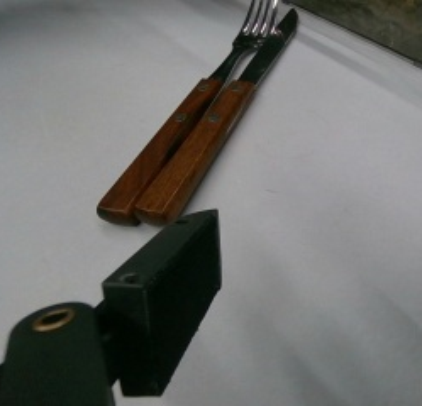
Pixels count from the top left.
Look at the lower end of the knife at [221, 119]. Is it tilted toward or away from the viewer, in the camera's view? toward
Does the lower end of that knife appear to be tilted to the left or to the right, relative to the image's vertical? left
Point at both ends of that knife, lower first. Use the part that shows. [147, 224] and [298, 13]
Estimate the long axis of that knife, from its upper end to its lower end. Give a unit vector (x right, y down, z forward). x=-0.41, y=0.72, z=-0.55
